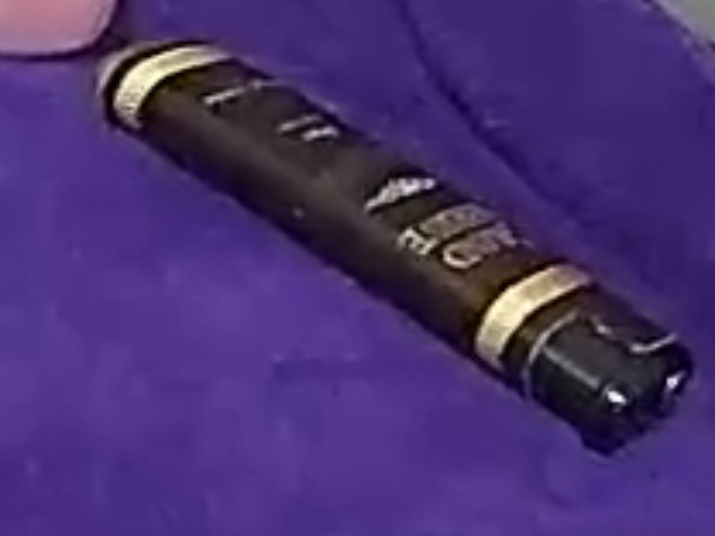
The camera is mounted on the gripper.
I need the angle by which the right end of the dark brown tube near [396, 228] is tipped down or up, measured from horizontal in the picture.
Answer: 33° down.
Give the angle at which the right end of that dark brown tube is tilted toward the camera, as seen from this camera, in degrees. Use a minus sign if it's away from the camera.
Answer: 21
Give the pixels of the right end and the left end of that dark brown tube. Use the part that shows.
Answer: [664, 418] and [116, 56]
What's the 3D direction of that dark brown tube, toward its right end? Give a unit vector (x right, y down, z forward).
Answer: x=0.78, y=0.52, z=-0.35
